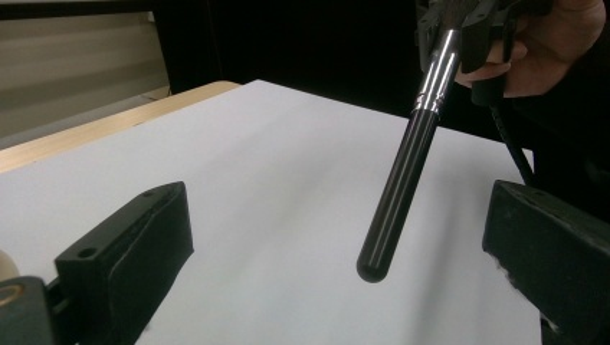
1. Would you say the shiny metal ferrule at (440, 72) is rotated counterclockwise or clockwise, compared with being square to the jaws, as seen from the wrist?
CW
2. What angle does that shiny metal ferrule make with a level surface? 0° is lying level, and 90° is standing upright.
41 degrees
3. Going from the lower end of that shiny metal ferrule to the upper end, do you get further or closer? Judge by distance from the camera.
Further
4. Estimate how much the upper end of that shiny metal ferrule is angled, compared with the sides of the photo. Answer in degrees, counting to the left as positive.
-20
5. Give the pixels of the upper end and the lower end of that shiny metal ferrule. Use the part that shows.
(455, 30) and (426, 111)
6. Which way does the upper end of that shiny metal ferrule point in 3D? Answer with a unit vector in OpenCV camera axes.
x=0.39, y=-0.90, z=0.20
